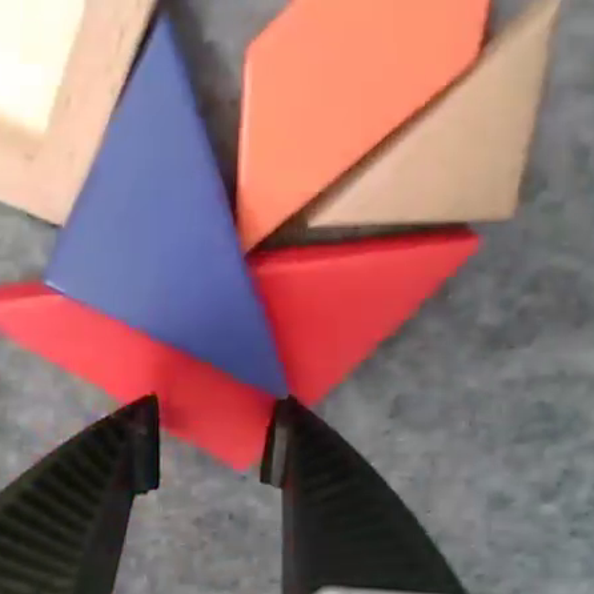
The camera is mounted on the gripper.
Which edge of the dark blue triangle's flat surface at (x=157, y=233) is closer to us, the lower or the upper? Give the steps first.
Normal (right, down, forward): (0.12, 0.43, -0.89)
Result: The upper edge
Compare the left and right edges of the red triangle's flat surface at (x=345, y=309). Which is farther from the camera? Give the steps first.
Normal (right, down, forward): (0.11, 0.51, -0.85)
Result: The right edge
